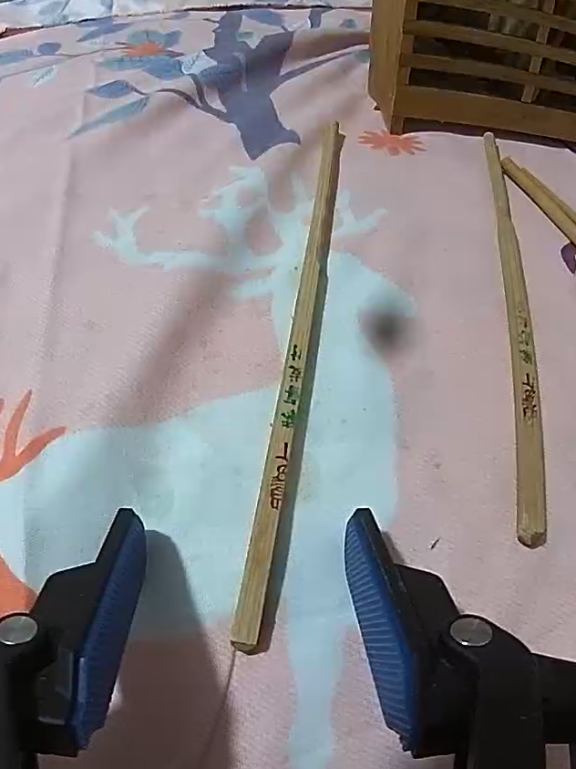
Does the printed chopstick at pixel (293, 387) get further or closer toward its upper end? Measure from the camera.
Further

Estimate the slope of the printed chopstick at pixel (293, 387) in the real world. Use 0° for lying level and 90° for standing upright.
0°

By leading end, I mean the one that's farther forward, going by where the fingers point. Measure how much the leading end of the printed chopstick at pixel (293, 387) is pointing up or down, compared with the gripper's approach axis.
Up by 38°

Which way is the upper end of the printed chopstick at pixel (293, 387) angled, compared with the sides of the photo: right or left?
Right

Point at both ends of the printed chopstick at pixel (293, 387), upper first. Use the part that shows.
(337, 122) and (241, 651)

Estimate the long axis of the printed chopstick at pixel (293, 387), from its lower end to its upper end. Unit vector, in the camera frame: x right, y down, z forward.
x=0.15, y=-0.79, z=0.60

